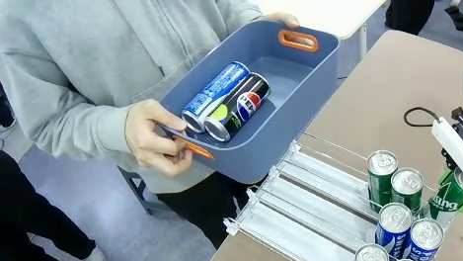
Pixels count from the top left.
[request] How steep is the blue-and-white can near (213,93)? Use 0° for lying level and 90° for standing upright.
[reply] 1 deg
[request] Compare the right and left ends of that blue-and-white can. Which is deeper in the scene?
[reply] Right
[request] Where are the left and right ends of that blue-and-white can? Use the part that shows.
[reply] (184,123) and (244,64)
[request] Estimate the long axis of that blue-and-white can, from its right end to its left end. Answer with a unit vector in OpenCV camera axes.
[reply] (-0.61, 0.69, -0.40)
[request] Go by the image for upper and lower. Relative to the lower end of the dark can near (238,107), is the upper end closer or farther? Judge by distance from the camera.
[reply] Farther
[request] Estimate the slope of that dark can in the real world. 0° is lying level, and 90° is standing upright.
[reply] 3 deg
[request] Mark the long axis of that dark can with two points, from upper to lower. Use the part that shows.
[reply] (265,80) and (212,136)
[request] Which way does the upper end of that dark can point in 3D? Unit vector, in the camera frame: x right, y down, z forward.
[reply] (0.60, -0.67, 0.44)
